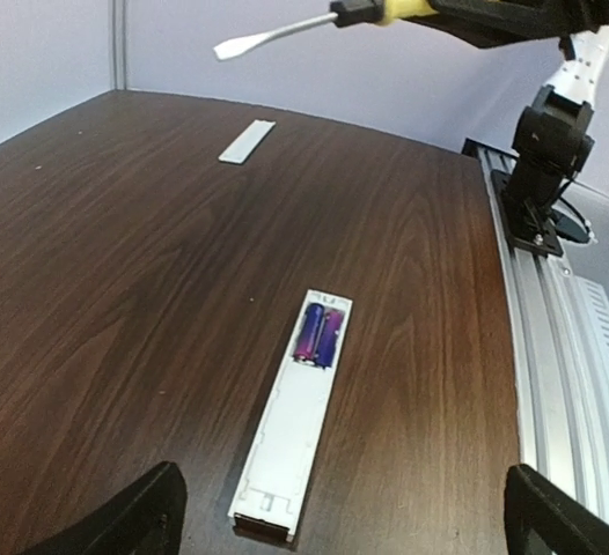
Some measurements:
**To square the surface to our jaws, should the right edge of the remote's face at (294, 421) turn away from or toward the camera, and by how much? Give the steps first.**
Normal (right, down, forward): [0.12, -0.75, -0.65]
Line between the fingertips: [1.00, 0.00, -0.10]
Result: turn it 10° toward the camera

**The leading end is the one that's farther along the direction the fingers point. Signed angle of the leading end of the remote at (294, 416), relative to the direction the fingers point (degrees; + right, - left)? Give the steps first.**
Ends: upper (330, 293); lower (259, 540)
Axis, lower to upper (right, down, forward): [0.24, -0.61, 0.75]
Fingers: [0.09, -0.38, 0.92]
Result: 10

